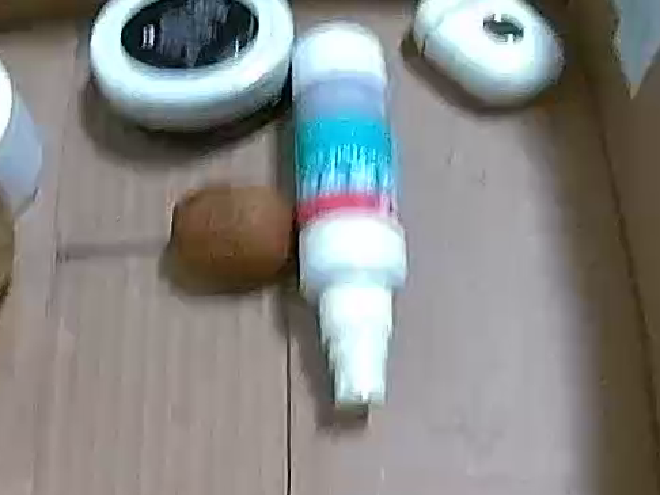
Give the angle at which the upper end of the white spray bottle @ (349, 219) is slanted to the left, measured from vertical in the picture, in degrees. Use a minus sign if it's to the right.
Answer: 4
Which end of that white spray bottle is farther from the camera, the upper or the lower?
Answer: Upper.
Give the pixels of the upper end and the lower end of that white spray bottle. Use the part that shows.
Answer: (334, 22) and (358, 418)
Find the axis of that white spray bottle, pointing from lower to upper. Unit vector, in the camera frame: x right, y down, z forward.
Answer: [-0.03, -0.91, 0.41]
